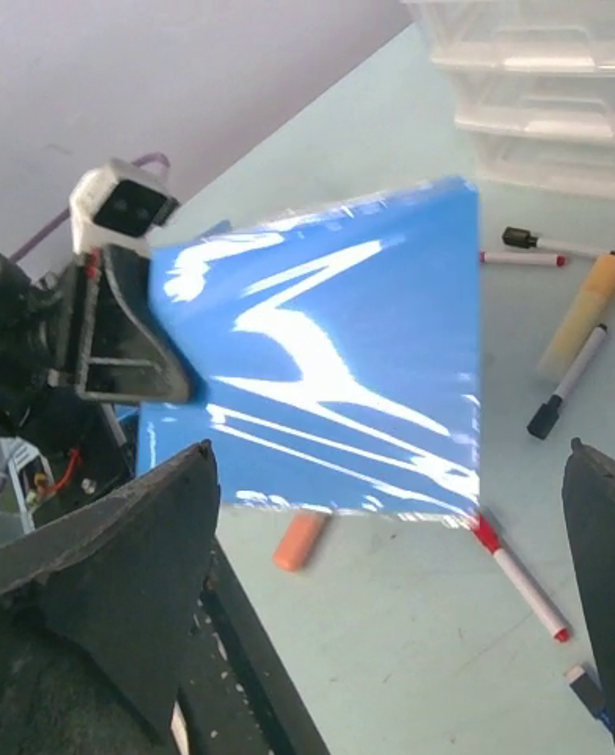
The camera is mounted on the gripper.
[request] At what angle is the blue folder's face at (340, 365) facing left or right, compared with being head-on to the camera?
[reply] 33° left
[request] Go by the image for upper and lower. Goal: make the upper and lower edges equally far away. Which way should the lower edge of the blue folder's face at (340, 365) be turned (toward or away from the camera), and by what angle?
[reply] turn it 7° away from the camera
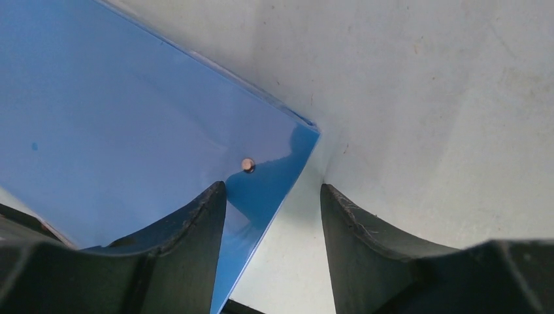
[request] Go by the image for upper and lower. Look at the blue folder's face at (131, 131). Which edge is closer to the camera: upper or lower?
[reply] upper
